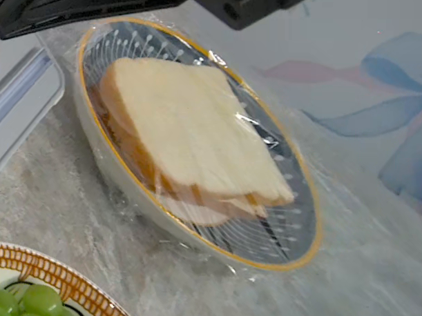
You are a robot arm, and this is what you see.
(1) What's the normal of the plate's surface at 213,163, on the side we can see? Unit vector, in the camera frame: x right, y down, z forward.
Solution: (0.79, -0.43, -0.45)
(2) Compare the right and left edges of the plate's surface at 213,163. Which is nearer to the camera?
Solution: The left edge
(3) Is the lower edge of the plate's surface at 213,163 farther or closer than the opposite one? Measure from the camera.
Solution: Closer
